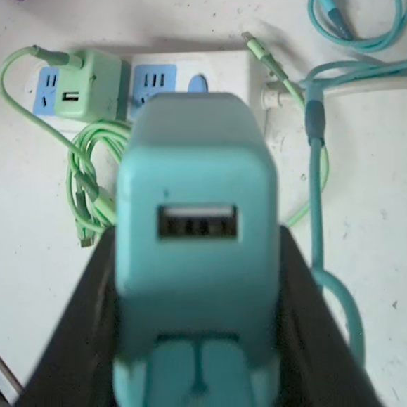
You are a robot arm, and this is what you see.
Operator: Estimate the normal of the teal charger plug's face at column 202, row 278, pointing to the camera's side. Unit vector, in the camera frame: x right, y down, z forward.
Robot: [0.05, 0.35, -0.94]
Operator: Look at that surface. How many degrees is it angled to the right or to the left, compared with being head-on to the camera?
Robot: right by 3°
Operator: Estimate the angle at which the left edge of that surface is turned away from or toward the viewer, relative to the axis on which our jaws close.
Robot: toward by 1°
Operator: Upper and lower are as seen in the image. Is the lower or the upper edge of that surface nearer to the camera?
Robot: upper
